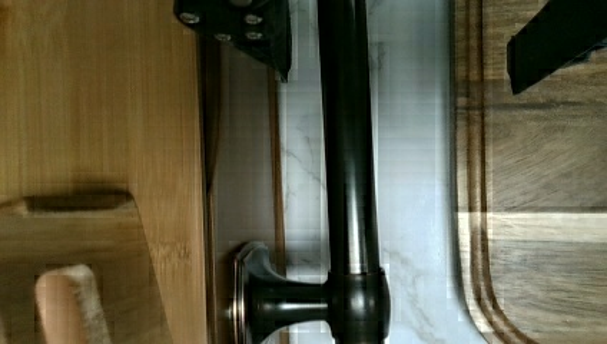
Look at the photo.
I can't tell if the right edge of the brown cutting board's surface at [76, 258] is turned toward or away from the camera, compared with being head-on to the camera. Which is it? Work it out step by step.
Normal (right, down, forward): x=0.94, y=-0.28, z=-0.20
Result: away from the camera
